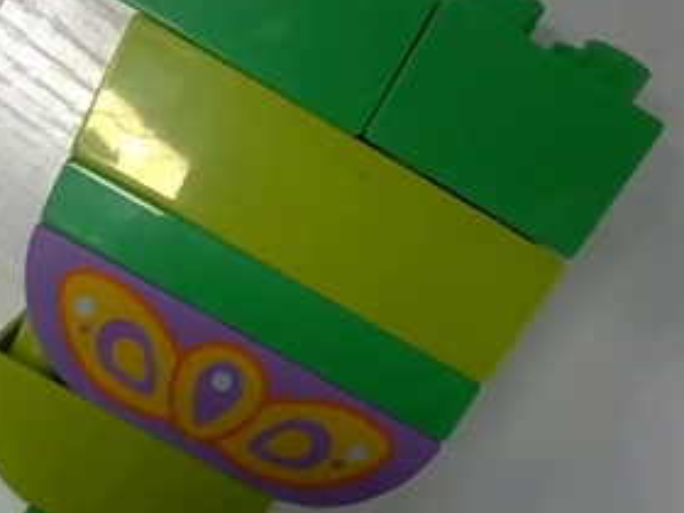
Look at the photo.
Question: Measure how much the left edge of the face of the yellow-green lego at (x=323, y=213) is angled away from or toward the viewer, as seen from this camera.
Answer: 3 deg toward the viewer.

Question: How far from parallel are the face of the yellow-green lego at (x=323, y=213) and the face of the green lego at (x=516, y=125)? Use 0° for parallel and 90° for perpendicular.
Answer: 1 deg.

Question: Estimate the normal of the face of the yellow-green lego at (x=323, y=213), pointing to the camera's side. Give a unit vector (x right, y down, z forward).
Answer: (0.06, 0.17, -0.98)

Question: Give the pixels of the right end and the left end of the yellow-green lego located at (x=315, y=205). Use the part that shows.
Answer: (x=525, y=327) and (x=102, y=82)

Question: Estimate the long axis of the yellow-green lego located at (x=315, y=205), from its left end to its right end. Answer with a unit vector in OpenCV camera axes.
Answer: (0.86, 0.50, 0.14)

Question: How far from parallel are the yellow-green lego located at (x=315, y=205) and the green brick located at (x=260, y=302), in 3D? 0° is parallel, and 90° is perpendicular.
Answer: 0 deg.

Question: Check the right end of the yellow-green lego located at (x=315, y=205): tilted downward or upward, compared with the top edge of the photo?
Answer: Downward.

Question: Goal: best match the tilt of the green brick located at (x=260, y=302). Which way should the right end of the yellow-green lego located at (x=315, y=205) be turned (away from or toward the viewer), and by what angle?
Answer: 0 deg.

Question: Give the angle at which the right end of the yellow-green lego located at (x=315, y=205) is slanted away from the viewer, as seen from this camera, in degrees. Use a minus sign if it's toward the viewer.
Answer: 6

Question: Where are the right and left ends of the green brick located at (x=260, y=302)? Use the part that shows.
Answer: (x=463, y=415) and (x=54, y=188)

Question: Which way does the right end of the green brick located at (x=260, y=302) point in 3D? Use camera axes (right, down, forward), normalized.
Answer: (0.86, 0.49, 0.14)

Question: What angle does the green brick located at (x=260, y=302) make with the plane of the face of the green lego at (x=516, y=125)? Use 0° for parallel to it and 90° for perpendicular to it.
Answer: 0 deg.

